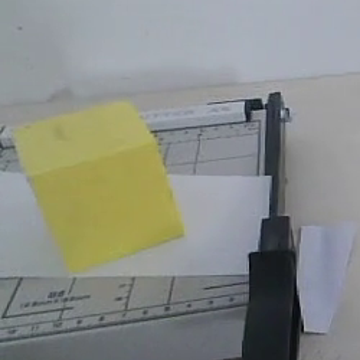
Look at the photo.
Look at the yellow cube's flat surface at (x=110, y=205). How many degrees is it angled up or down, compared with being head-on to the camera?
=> 28° down
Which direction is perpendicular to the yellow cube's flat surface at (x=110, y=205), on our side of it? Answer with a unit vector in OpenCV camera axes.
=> x=0.27, y=0.43, z=-0.86
